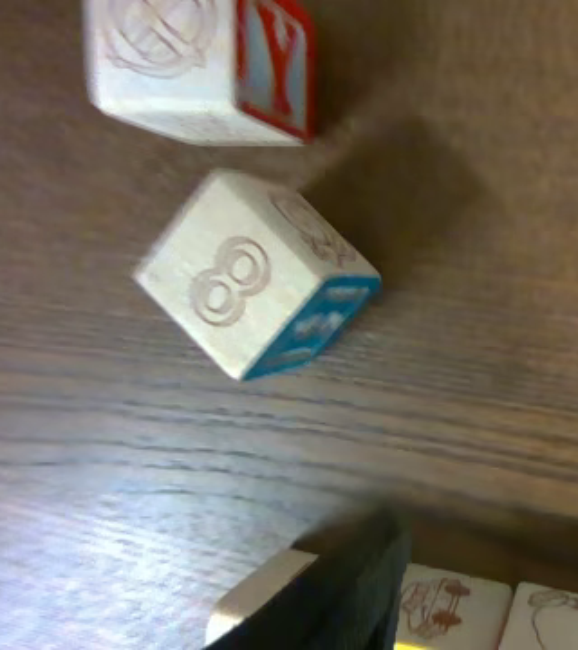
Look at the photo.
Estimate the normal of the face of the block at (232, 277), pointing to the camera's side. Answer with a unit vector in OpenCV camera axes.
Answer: (-0.51, 0.09, -0.86)
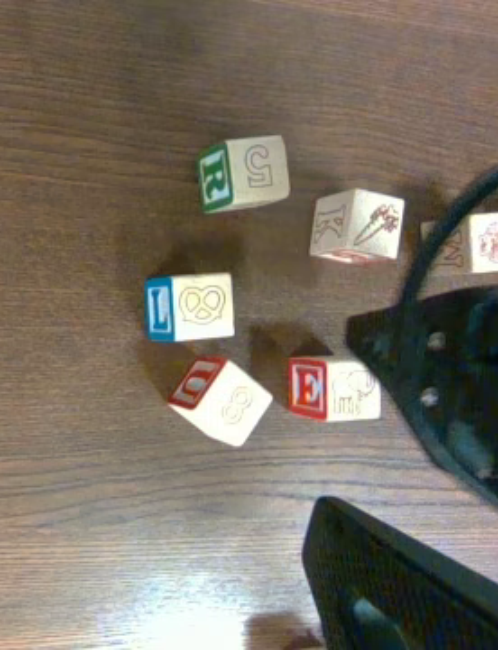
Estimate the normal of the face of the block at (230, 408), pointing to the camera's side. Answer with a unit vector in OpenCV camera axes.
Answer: (0.51, 0.03, -0.86)
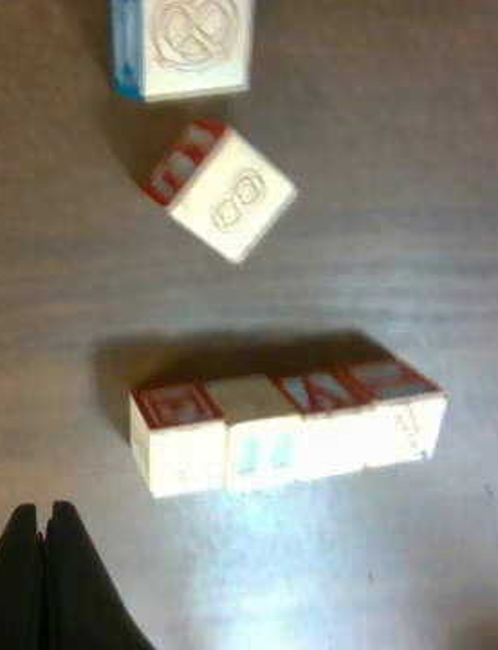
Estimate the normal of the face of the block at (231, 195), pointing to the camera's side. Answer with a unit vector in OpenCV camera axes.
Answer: (0.41, 0.45, -0.79)
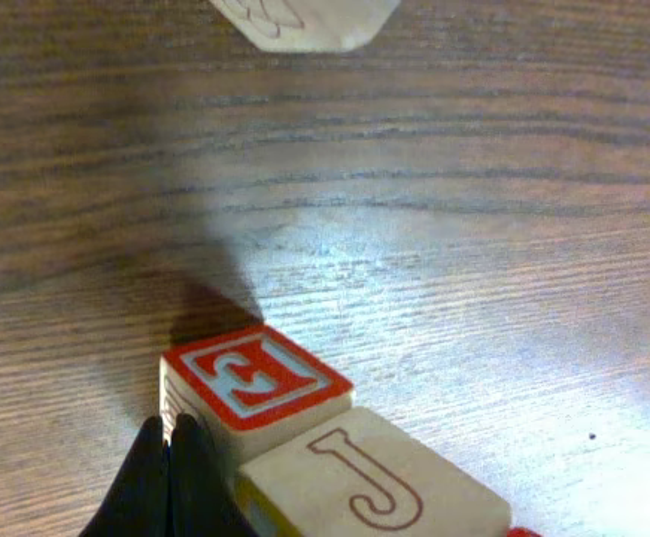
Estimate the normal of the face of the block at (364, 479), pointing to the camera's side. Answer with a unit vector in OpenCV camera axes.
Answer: (0.09, -0.93, -0.37)
